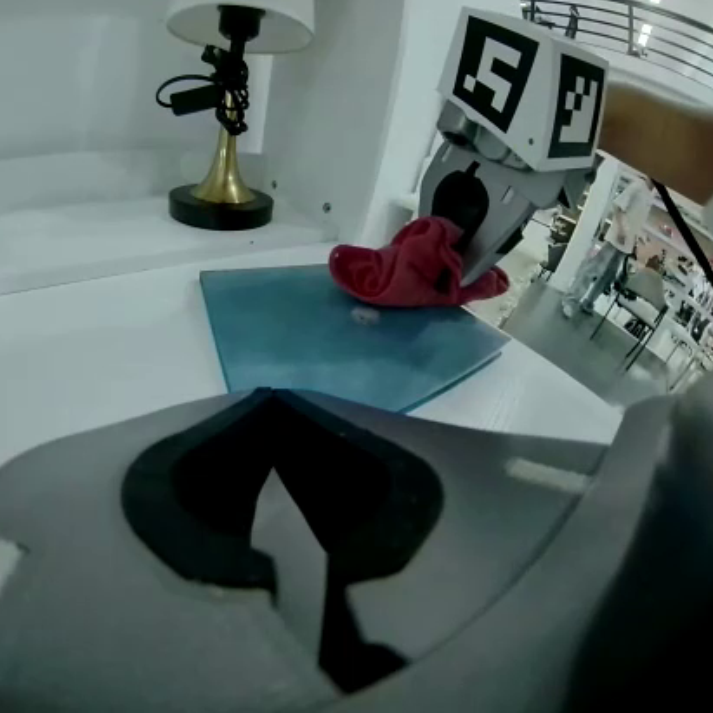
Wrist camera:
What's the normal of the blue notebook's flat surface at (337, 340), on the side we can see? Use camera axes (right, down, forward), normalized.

x=0.31, y=-0.68, z=-0.66

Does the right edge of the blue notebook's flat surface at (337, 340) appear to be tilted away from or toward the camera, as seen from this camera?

Away.

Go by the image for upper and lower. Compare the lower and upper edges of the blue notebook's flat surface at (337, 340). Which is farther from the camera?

Upper.

